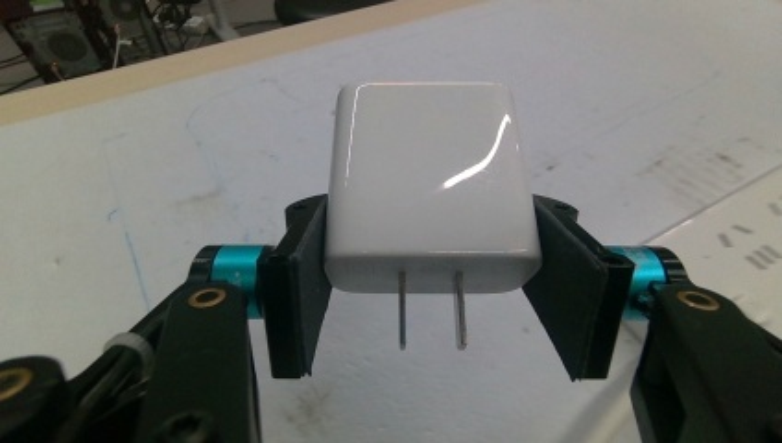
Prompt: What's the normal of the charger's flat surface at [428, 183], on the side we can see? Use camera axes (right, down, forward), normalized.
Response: (0.00, -0.44, -0.90)

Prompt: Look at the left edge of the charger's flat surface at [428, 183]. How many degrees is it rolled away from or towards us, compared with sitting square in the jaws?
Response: 0 degrees

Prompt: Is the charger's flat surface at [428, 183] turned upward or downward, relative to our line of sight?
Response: Up

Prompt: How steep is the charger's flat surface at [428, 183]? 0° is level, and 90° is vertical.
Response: 13 degrees

